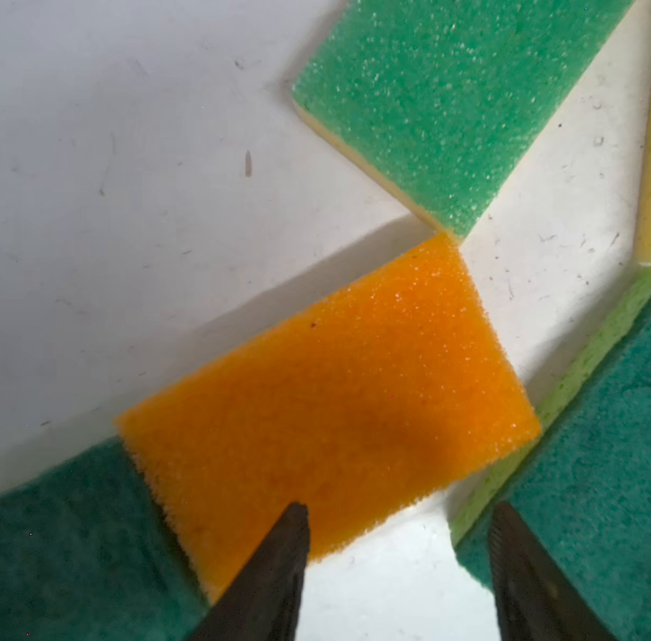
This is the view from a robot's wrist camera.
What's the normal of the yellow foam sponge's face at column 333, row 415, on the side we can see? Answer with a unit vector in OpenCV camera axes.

x=-0.17, y=0.05, z=-0.98

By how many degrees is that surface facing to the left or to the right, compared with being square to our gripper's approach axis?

1 degree right

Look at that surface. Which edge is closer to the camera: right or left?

Right

